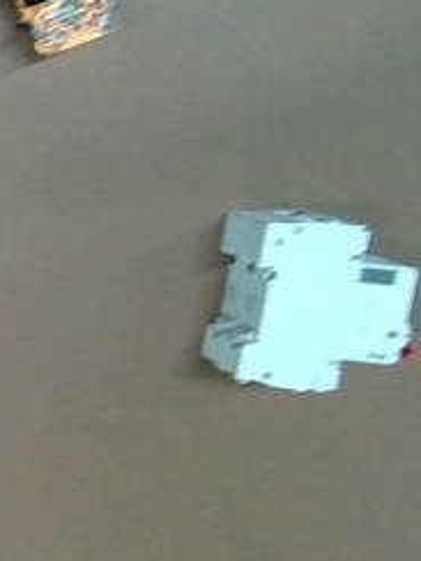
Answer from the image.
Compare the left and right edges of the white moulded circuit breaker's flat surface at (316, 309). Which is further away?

the right edge

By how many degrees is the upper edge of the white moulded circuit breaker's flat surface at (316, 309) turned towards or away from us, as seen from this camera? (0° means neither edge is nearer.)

16 degrees towards us

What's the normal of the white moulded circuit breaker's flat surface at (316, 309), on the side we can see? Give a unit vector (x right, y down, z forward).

(0.41, 0.22, -0.88)

